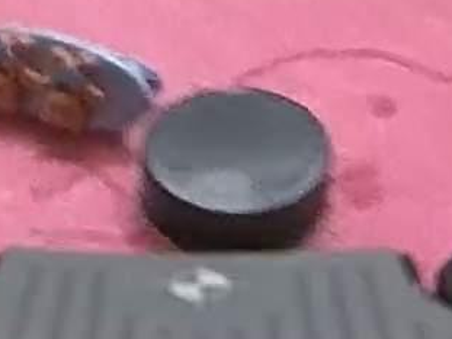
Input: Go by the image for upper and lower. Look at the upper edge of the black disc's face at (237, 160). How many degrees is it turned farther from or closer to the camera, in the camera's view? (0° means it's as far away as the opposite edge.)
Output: 42 degrees farther
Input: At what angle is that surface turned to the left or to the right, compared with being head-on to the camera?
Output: 3 degrees left
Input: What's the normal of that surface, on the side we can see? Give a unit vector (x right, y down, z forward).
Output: x=-0.04, y=-0.66, z=-0.75
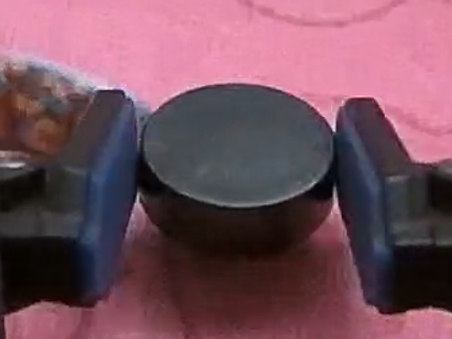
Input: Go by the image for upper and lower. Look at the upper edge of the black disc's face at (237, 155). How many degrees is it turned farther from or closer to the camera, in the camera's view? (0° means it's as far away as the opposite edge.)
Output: 44 degrees farther
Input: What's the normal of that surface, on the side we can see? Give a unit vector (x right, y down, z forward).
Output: x=0.02, y=-0.68, z=-0.73
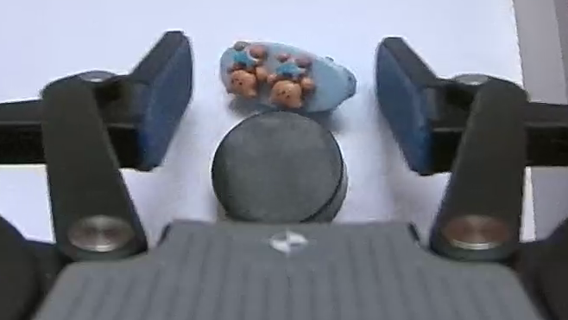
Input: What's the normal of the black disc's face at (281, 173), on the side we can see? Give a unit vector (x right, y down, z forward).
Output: x=-0.19, y=-0.29, z=-0.94
